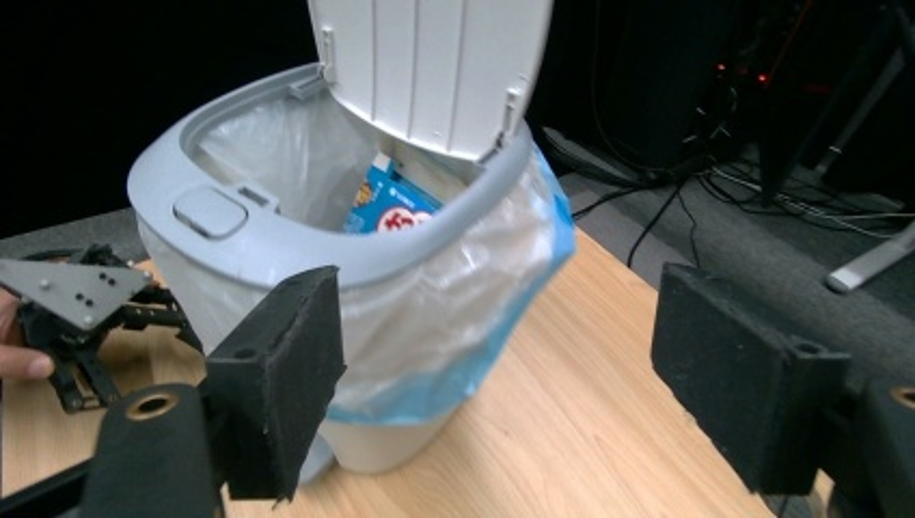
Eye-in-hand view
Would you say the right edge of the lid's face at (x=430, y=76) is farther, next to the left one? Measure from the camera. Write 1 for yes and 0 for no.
0
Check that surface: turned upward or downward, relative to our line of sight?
downward
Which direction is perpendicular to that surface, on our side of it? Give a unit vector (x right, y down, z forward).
[-0.56, 0.48, -0.67]
